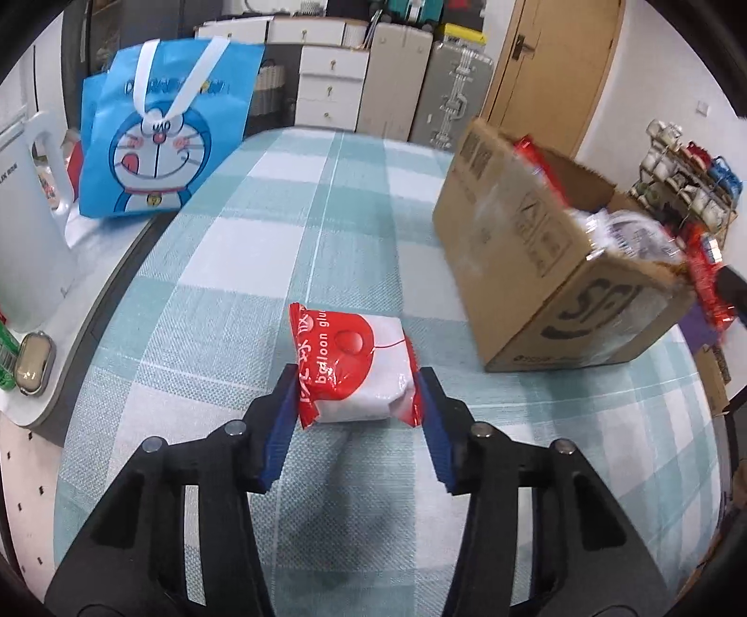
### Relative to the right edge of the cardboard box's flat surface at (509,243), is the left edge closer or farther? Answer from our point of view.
Farther.

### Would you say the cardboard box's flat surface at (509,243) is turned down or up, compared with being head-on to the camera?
Up.

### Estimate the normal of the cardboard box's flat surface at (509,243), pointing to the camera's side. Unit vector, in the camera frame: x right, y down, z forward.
x=-0.97, y=-0.07, z=-0.22

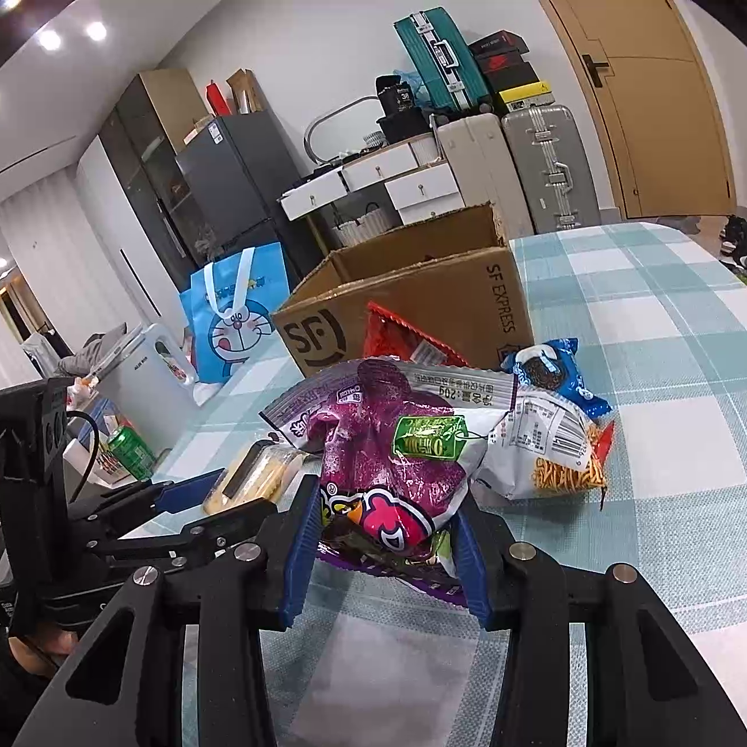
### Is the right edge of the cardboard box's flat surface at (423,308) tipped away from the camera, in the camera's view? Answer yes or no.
No.

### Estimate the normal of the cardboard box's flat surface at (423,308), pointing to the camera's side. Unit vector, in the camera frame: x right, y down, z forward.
x=-0.28, y=0.61, z=-0.74

